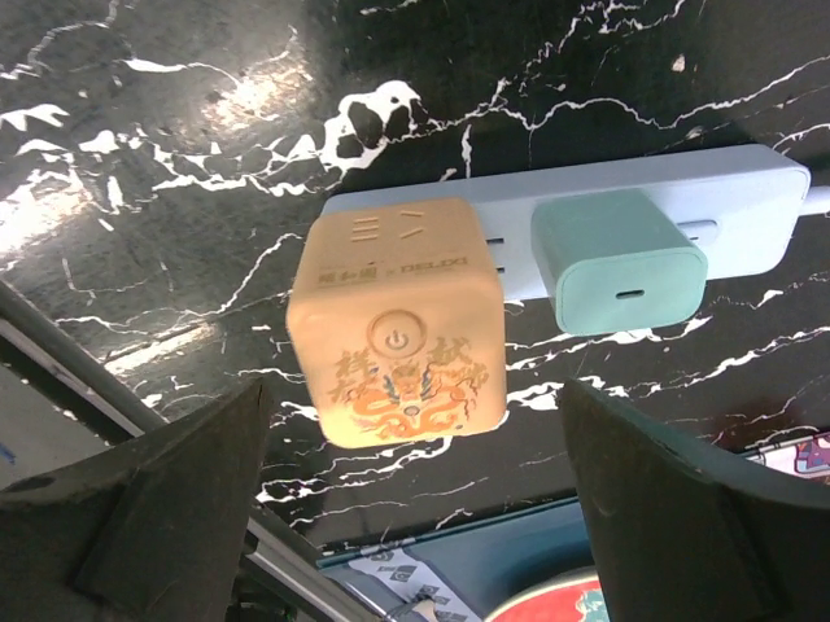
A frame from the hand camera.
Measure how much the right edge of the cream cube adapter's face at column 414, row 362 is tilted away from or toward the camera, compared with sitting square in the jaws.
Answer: 3° away
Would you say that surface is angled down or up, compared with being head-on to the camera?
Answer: down
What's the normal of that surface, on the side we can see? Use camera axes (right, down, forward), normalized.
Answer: [0.05, 0.55, -0.83]
